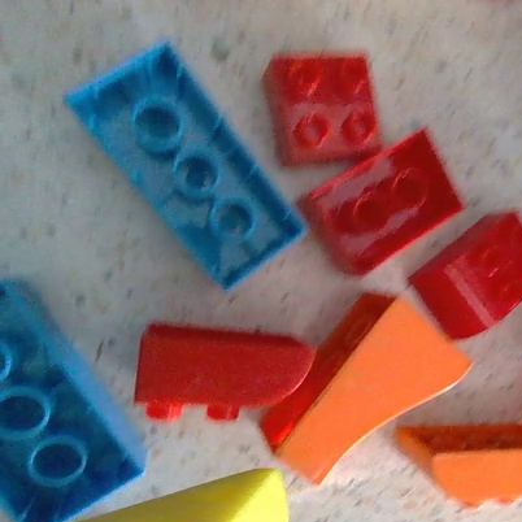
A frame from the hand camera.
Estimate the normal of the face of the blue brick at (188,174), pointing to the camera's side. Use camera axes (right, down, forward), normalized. x=0.12, y=0.03, z=-0.99
